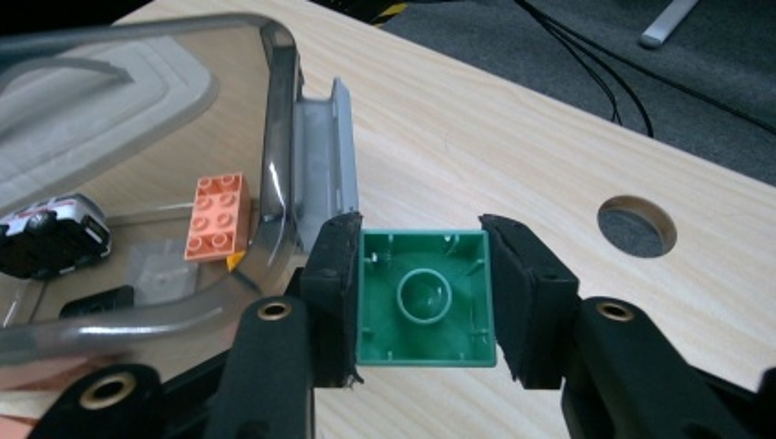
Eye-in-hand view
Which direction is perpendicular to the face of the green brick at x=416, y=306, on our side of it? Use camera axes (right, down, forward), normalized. (-0.03, -0.40, -0.92)
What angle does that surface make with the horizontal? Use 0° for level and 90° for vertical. 9°
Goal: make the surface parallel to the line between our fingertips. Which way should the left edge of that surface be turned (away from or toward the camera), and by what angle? turn it 2° toward the camera
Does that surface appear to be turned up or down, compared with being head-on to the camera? up
